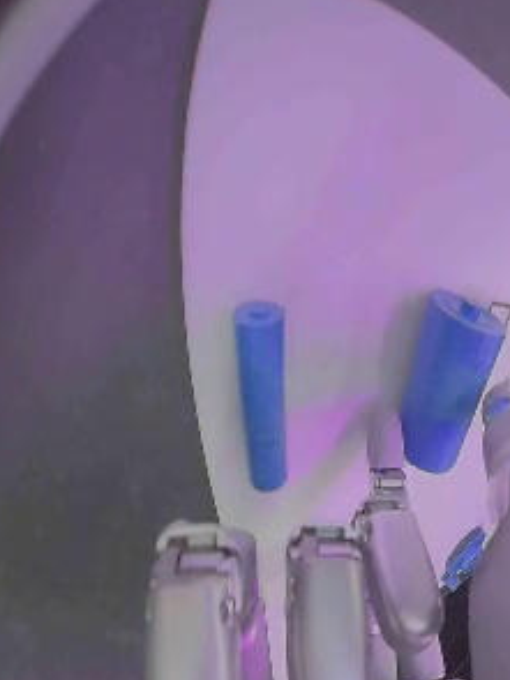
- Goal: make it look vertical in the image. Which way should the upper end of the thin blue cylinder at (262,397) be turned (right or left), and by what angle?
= turn it right by 4 deg
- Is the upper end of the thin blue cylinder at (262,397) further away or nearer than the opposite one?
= nearer
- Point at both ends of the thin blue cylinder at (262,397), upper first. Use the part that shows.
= (259,302) and (270,490)
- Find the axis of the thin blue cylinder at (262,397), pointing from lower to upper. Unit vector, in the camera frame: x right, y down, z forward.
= [-0.06, -0.91, -0.42]
